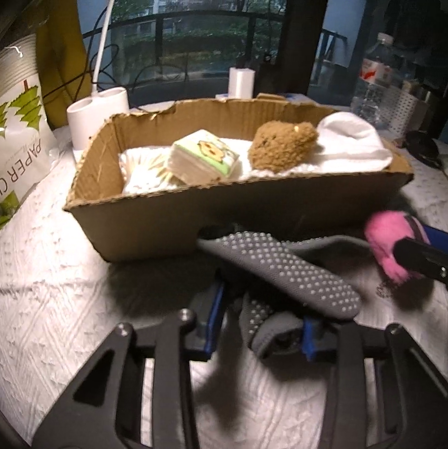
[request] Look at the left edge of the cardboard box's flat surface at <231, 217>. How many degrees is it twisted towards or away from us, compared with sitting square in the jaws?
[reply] Towards by 16°
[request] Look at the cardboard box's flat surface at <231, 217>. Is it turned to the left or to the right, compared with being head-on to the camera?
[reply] Right
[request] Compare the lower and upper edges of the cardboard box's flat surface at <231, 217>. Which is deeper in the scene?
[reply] Lower
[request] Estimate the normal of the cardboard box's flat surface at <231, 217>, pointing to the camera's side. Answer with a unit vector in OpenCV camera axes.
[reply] [0.19, 0.83, -0.52]
